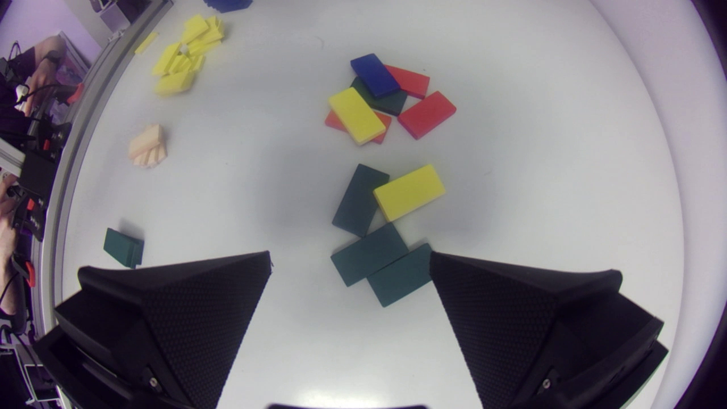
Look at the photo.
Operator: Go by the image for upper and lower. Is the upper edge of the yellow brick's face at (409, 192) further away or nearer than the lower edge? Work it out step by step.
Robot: Normal (right, down, forward): x=0.11, y=-0.21, z=-0.97
Result: Further away
